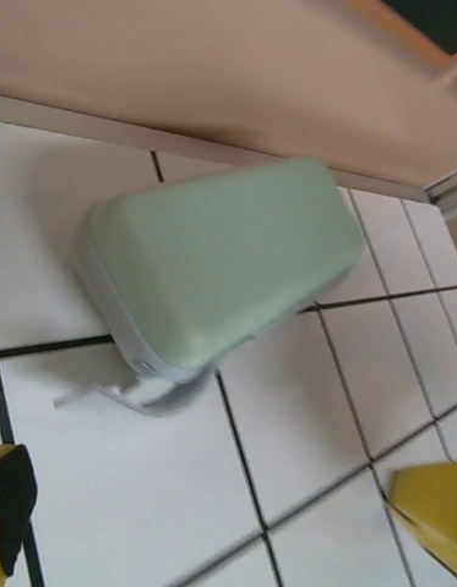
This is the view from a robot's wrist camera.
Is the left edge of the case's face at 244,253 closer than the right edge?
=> yep
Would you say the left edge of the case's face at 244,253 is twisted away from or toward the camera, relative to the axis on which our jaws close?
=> toward
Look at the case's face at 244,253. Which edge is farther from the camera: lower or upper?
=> upper
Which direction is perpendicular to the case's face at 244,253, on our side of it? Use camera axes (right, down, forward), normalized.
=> x=0.64, y=-0.35, z=-0.69
